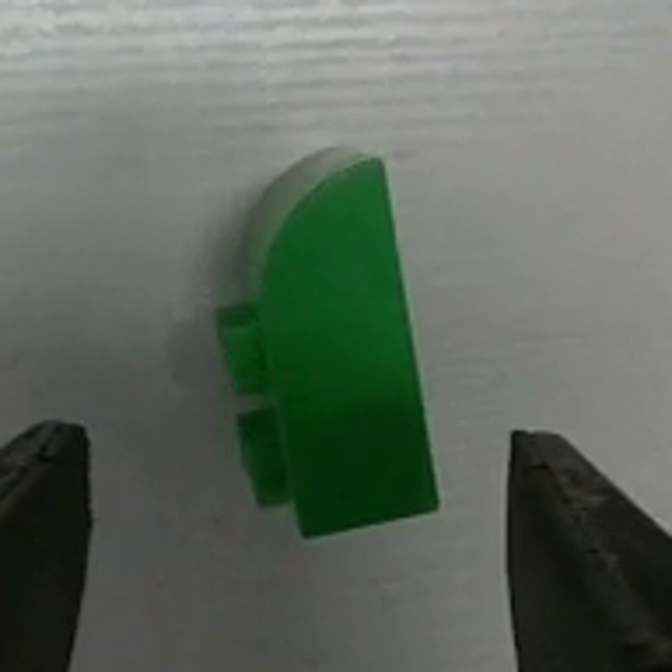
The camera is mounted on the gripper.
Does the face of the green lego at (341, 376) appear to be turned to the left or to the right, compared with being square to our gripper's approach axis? To the right
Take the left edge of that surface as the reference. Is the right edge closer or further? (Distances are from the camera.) Further
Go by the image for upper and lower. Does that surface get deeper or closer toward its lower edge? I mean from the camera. Deeper
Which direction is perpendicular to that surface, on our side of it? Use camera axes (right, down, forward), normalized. (0.16, 0.18, -0.97)
